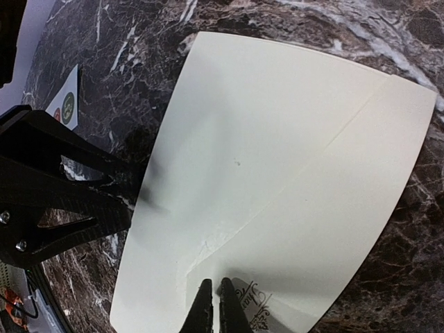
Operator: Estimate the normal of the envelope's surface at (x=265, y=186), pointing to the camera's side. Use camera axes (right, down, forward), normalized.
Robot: [-0.53, -0.04, -0.85]
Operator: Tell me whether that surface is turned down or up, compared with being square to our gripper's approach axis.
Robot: Up
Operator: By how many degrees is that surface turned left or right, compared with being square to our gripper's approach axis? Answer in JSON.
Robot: {"direction": "left", "degrees": 37}
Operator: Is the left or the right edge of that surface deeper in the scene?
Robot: Left
